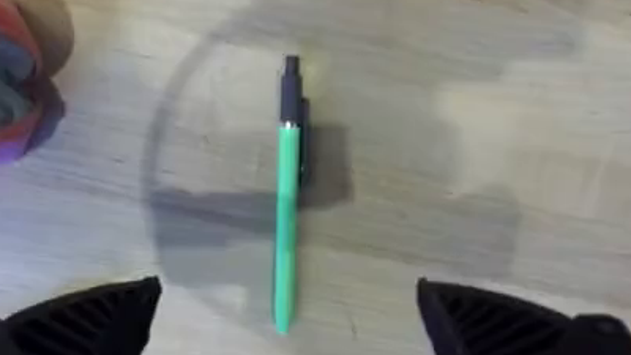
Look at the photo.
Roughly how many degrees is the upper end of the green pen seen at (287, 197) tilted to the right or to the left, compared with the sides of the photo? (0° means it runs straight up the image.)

Right by 3 degrees.

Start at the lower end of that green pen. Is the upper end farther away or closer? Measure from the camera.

Closer.

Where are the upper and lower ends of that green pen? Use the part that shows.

(294, 56) and (280, 333)

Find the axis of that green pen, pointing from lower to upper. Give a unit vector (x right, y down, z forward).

(0.06, -0.98, -0.19)

